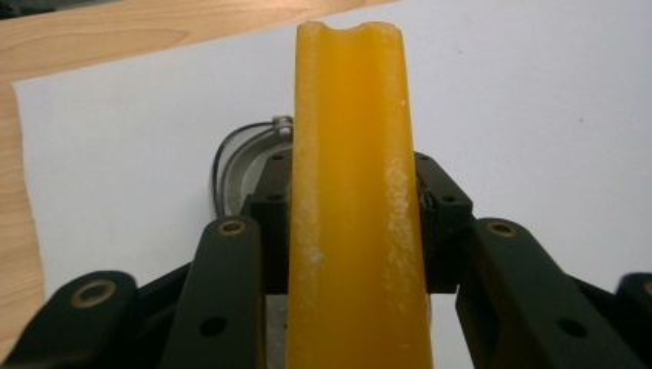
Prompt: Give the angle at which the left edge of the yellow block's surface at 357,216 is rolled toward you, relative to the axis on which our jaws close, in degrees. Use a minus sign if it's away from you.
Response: 1

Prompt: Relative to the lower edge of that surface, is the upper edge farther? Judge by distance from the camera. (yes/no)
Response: Yes

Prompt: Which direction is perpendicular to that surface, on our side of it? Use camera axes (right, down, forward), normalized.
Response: (0.01, -0.29, -0.96)

